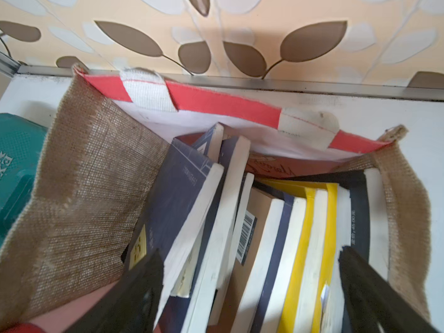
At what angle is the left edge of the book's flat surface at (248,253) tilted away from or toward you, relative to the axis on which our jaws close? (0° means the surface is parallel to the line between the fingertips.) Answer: 50 degrees away from me
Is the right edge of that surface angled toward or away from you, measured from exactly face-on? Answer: toward me
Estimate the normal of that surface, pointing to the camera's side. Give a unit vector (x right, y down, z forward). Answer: [-0.82, -0.31, -0.48]
